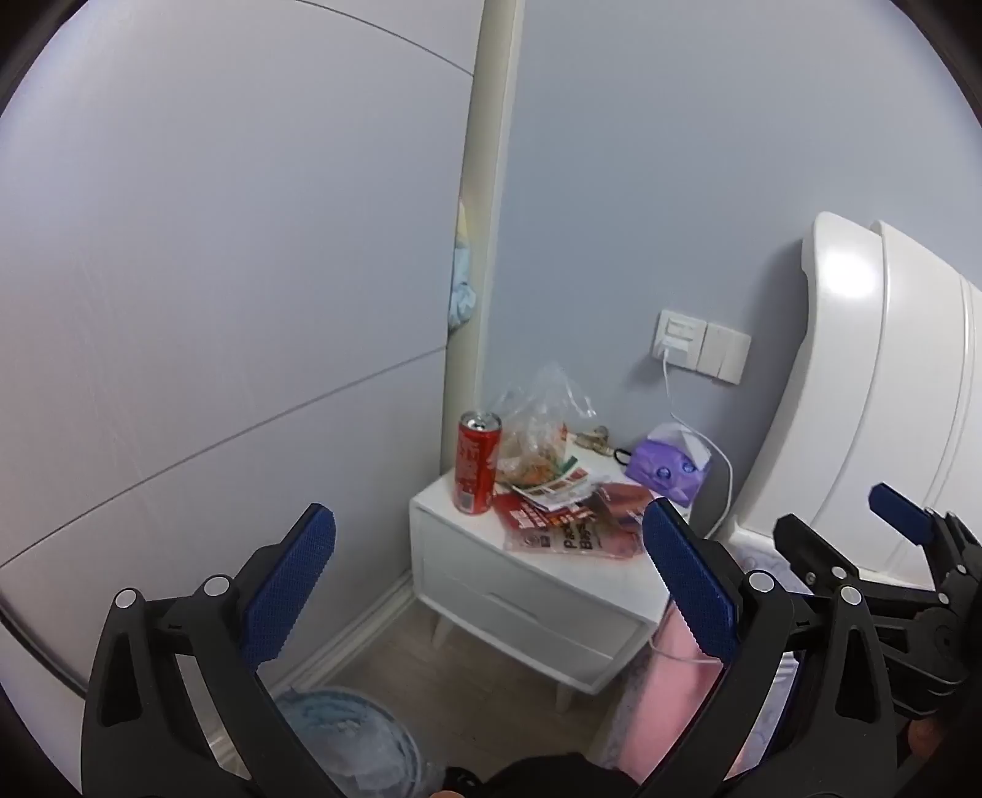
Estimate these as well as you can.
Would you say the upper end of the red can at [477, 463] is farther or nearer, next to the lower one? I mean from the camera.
Nearer.
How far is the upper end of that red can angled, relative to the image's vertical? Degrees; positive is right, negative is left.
8
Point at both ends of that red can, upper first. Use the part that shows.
[484, 411] and [470, 514]
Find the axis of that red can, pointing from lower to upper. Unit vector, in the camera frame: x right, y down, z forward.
[0.13, -0.94, -0.31]
